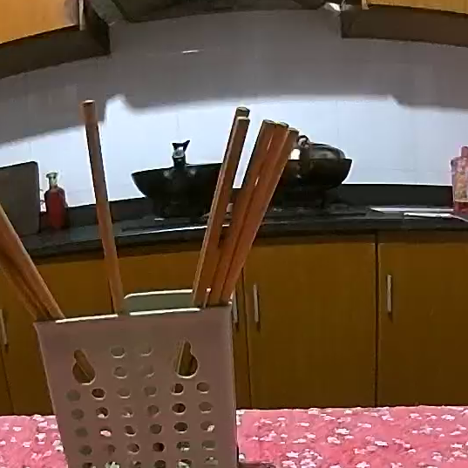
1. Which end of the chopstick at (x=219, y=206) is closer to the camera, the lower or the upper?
Upper.
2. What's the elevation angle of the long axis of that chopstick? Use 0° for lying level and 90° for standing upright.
65°.
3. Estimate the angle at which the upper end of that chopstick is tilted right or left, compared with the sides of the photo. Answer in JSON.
{"direction": "right", "degrees": 14}
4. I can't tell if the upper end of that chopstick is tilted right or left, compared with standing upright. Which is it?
Right.
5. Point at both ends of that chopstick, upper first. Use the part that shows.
(x=245, y=107) and (x=195, y=306)
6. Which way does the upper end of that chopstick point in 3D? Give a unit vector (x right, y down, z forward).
(0.23, -0.90, -0.38)
